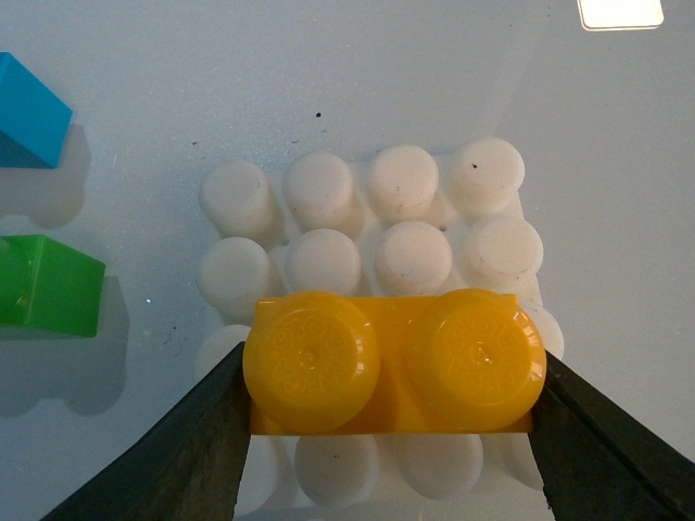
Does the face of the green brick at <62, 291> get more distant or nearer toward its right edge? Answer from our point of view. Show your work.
Normal (right, down, forward): [1.00, -0.01, 0.00]
Result: more distant
